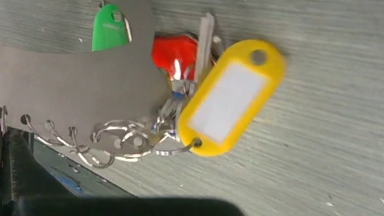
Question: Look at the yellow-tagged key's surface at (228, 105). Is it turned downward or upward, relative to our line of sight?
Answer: downward

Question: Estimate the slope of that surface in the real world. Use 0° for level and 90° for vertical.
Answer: 53°

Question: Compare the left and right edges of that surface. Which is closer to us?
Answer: the left edge

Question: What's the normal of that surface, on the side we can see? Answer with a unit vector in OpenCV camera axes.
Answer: x=0.14, y=0.18, z=-0.97

